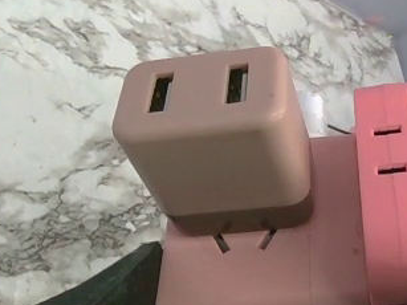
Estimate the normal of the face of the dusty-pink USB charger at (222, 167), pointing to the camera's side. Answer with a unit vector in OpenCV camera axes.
[-0.14, 0.74, -0.66]
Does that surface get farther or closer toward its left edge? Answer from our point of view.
farther
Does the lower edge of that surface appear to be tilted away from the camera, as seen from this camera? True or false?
true
